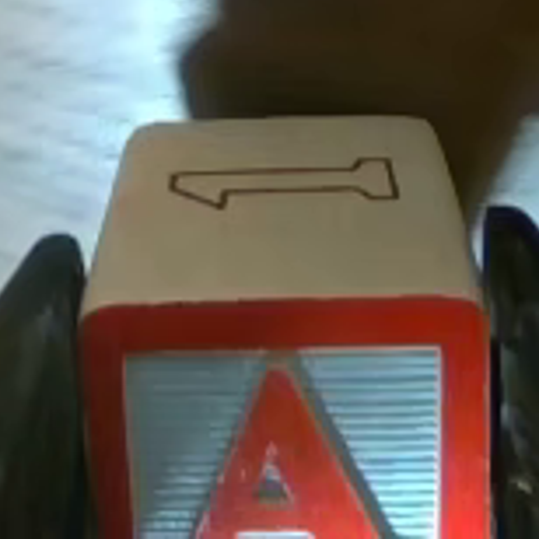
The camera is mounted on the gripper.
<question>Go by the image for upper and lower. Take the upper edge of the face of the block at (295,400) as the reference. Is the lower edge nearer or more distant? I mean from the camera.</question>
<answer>More distant.</answer>
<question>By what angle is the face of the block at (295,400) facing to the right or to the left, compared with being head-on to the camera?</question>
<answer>2° right.</answer>
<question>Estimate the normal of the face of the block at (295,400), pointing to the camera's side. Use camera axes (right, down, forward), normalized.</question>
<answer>x=0.01, y=0.47, z=-0.88</answer>
